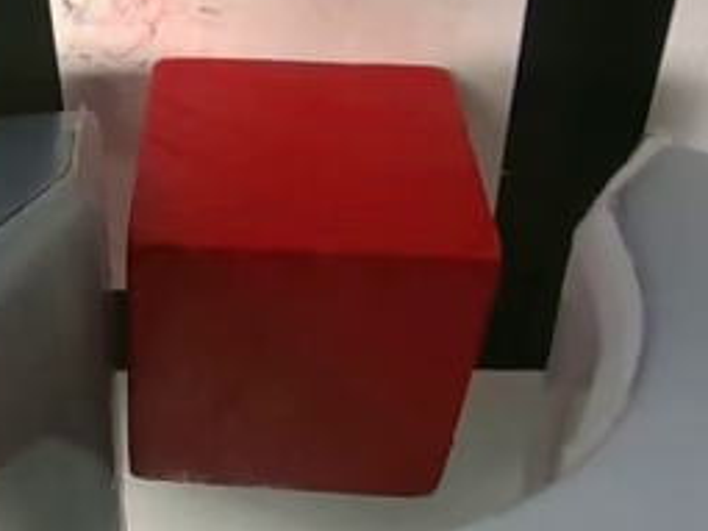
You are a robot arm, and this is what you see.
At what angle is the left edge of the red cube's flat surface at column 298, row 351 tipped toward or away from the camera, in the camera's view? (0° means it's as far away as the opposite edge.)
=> Toward by 1 degree
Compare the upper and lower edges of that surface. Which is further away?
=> Lower
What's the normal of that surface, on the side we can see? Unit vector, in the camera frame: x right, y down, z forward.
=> [0.06, 0.56, -0.82]
